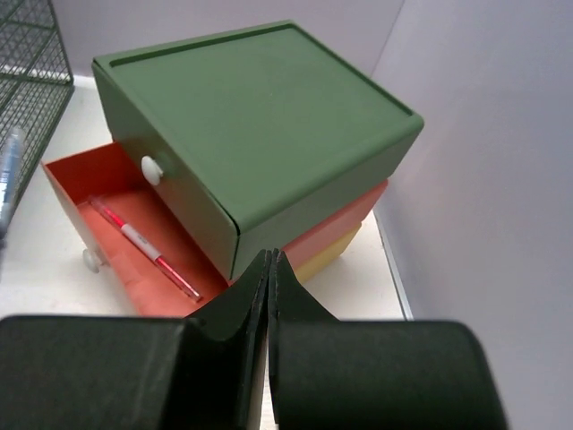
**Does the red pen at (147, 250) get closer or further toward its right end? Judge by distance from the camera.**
Closer

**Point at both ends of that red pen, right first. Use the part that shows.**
(200, 299) and (91, 196)

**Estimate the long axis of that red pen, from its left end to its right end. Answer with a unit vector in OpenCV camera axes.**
[0.76, 0.59, -0.28]

